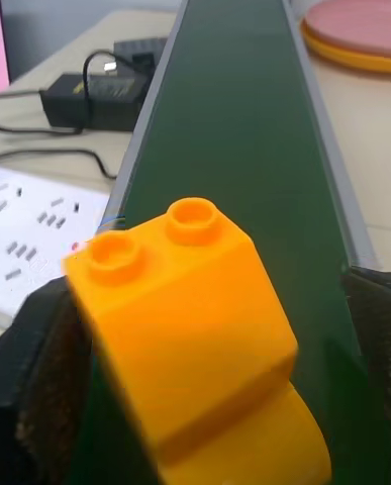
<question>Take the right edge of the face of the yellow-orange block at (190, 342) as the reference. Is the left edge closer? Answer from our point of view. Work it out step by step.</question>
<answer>Normal (right, down, forward): (0.27, -0.21, -0.94)
Result: Yes.</answer>
